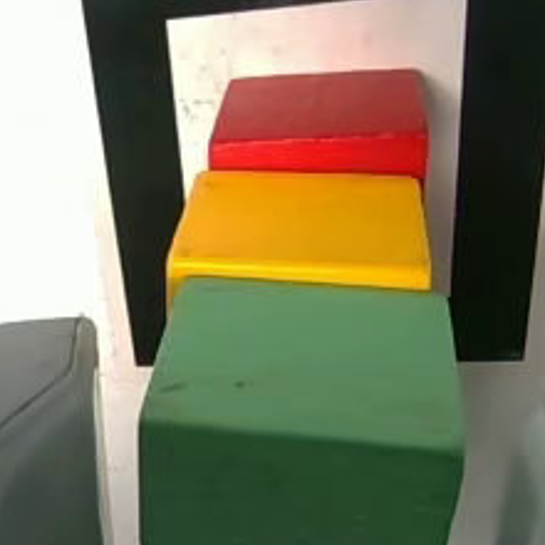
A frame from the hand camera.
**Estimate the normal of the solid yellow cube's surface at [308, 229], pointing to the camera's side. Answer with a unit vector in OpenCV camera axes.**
x=-0.01, y=-0.91, z=-0.42

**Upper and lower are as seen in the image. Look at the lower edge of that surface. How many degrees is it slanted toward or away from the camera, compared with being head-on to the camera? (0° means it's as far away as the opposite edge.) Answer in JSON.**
{"direction": "toward", "degrees": 67}

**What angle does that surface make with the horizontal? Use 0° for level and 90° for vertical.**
88 deg

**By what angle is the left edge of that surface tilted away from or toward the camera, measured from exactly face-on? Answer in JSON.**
{"direction": "toward", "degrees": 1}

